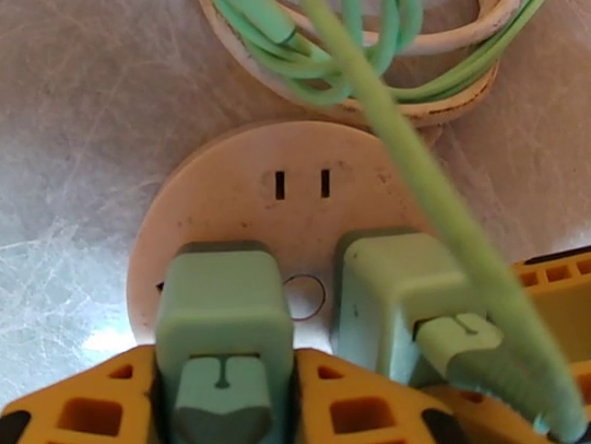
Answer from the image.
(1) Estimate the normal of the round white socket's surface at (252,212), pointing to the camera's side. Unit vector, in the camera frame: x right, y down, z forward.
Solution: [0.14, 0.20, -0.97]
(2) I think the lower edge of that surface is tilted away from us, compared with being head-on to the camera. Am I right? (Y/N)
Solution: Y
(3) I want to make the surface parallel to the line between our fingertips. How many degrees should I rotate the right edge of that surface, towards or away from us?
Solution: Turn it away from us by 2 deg.
